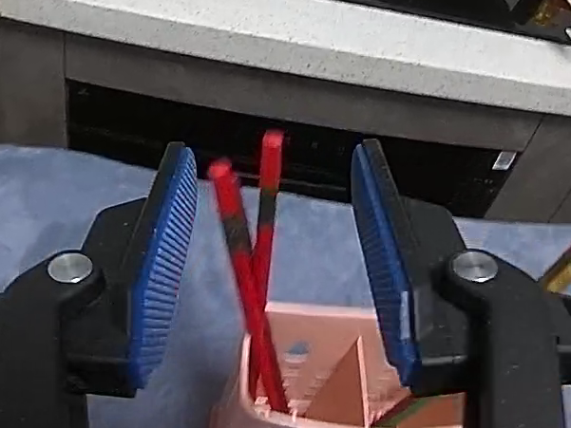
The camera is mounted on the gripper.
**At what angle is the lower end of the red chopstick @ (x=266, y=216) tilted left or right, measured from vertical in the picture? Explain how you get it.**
Ends: lower (x=258, y=302); upper (x=274, y=130)
Result: 5 deg left

